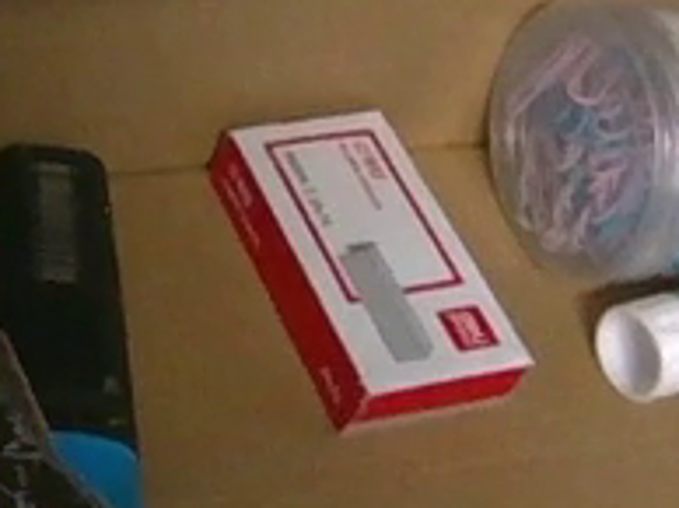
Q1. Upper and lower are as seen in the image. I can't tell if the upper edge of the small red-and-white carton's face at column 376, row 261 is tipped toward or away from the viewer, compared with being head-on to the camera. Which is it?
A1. Away.

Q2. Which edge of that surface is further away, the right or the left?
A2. Right.

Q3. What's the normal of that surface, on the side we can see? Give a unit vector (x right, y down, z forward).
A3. [0.30, -0.57, -0.76]

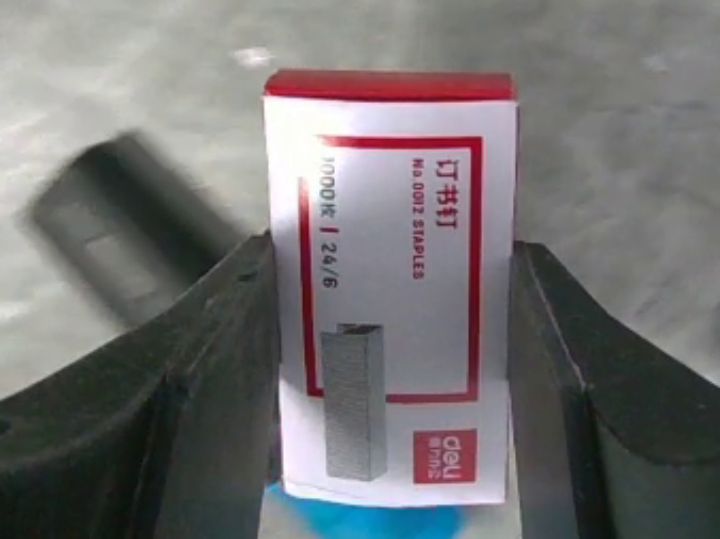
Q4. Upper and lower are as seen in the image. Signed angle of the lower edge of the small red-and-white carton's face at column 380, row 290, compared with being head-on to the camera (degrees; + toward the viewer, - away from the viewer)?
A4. -26

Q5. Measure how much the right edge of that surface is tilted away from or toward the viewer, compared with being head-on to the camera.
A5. Toward by 5 degrees.

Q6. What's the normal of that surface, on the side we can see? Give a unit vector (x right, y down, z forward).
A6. [-0.10, 0.42, -0.90]

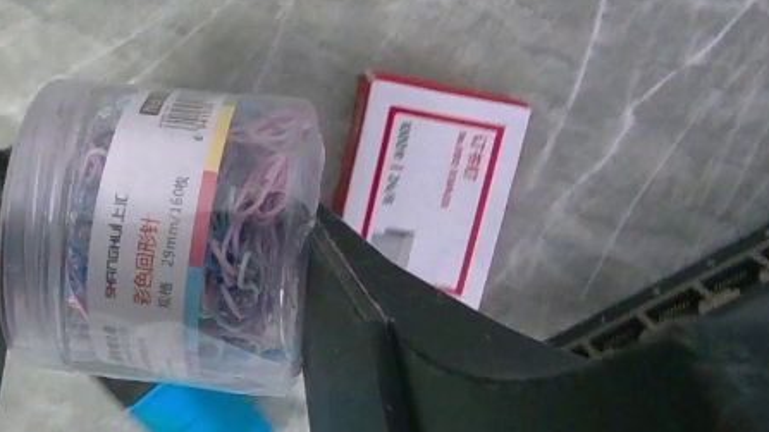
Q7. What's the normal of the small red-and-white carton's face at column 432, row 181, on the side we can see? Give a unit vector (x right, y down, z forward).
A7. [0.13, 0.28, -0.95]

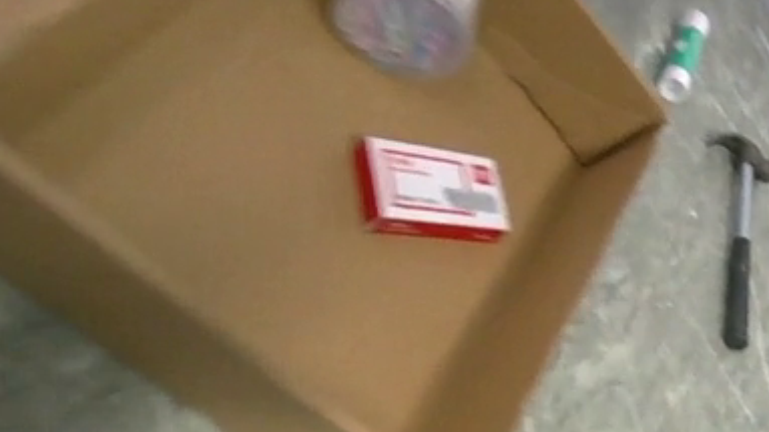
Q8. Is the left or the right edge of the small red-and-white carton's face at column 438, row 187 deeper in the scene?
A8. Right.

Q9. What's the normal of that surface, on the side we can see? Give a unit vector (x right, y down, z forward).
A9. [0.51, -0.38, -0.77]

